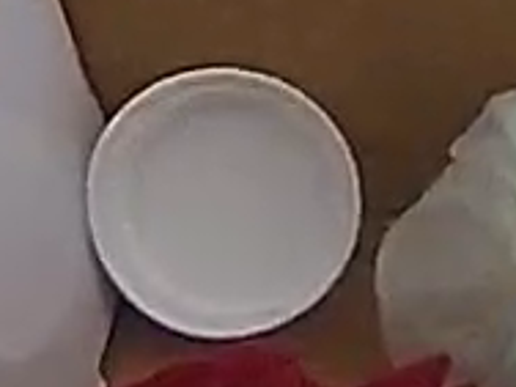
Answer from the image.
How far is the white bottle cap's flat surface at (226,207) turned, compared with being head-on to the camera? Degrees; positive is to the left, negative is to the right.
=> 8
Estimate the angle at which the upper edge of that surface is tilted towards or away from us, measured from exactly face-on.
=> 2° away from us.
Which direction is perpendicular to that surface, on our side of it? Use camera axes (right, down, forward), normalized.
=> [-0.12, -0.04, -0.99]
